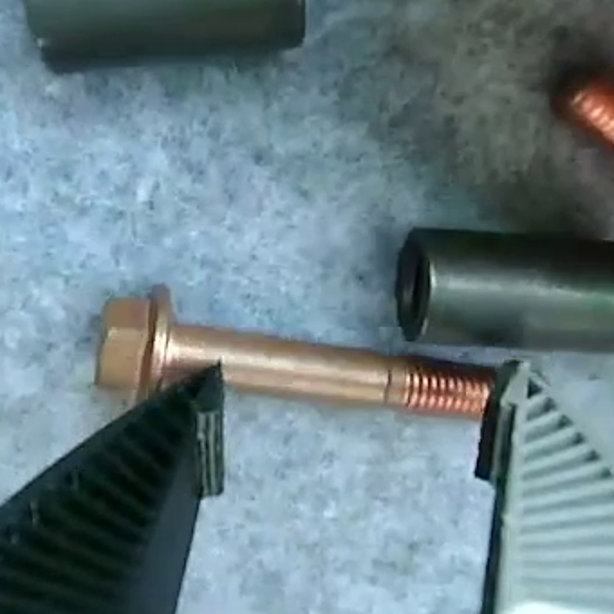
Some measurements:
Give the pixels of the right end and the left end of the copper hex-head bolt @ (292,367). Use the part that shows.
(490,399) and (98,335)
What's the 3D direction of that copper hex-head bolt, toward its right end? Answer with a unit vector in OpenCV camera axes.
(0.97, 0.17, 0.17)
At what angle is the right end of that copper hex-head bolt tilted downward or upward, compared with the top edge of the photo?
Down by 9°
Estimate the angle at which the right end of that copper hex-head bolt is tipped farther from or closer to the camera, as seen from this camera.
Farther by 10°
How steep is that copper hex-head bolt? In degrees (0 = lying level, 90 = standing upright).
1°
